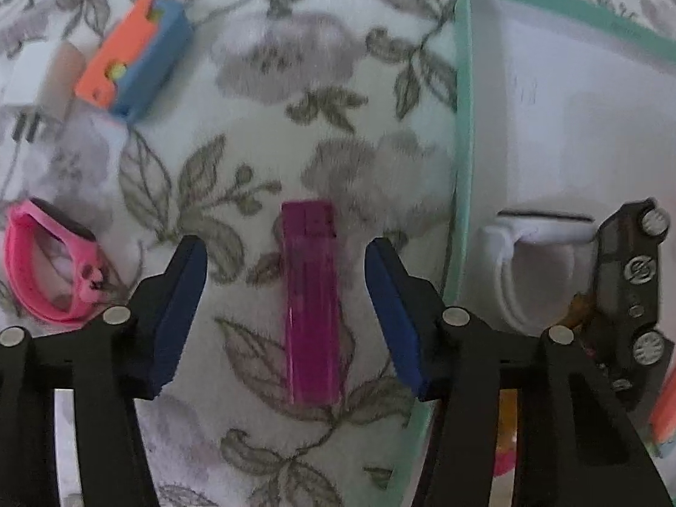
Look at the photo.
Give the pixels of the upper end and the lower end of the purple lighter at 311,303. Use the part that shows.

306,200 and 314,405

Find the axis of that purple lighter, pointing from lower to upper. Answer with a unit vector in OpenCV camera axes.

[-0.07, -0.99, 0.10]

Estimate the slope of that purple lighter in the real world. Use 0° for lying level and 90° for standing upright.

0 degrees

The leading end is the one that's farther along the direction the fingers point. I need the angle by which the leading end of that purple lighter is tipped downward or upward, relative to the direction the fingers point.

53 degrees up

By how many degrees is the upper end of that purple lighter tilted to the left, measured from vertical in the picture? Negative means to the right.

2

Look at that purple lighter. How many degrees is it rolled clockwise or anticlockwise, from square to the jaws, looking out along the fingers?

2 degrees anticlockwise

